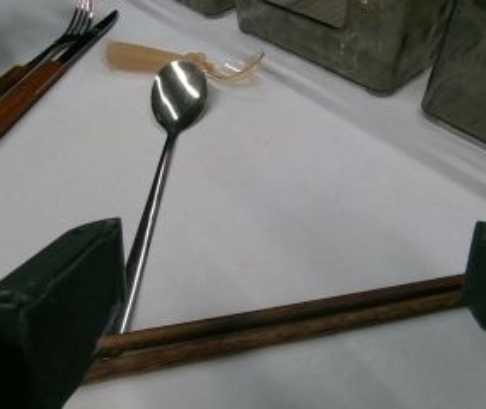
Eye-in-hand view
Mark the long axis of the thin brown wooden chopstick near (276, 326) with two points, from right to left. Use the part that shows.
(467, 289) and (83, 363)
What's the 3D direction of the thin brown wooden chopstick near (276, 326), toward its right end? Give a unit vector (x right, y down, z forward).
(0.98, -0.18, 0.00)
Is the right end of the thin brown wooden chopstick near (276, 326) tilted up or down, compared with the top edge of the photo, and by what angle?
up by 11°
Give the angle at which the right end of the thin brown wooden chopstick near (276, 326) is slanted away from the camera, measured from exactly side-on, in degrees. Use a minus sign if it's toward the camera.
2
